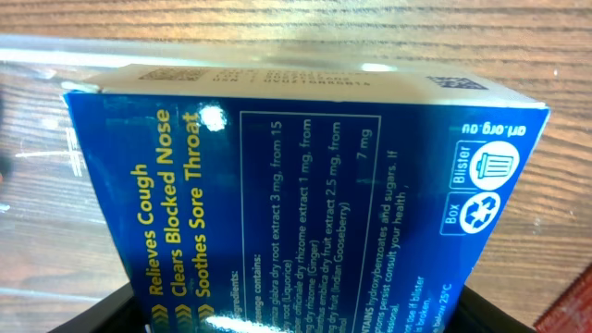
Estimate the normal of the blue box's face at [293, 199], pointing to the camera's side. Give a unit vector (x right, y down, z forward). [0.01, 0.37, -0.93]
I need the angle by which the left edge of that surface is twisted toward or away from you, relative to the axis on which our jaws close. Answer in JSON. {"direction": "none", "degrees": 0}
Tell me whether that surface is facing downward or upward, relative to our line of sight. down
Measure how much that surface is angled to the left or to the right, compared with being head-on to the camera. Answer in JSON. {"direction": "none", "degrees": 0}
